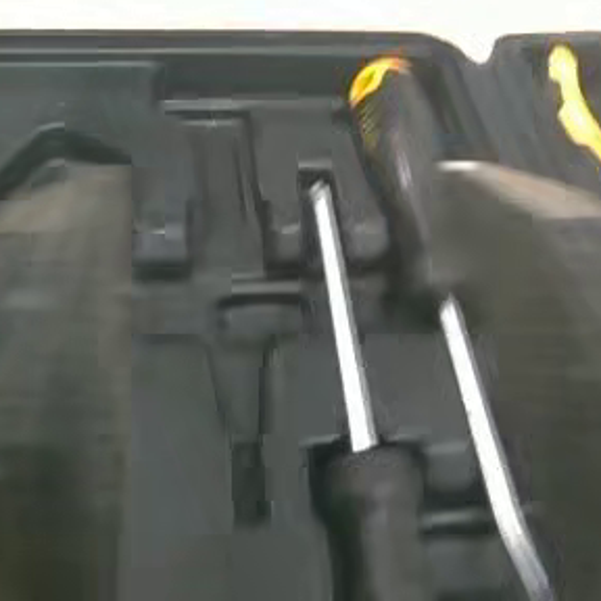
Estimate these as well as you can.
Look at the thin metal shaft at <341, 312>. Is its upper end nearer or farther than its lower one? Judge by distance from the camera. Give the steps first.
Ends: upper <319, 184>; lower <365, 451>
Axis, lower to upper (right, down, forward): (-0.10, -0.82, 0.57)
Result: farther

